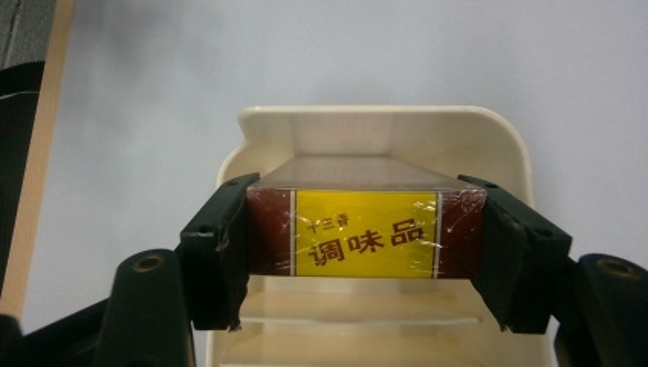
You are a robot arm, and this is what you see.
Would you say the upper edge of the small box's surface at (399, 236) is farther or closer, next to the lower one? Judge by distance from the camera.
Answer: closer
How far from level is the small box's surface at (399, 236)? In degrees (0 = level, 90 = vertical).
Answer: 22 degrees
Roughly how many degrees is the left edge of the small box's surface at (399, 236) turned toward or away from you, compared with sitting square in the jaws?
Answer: toward me by 2 degrees
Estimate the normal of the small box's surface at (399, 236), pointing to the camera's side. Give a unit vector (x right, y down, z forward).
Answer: (0.04, 0.22, -0.97)
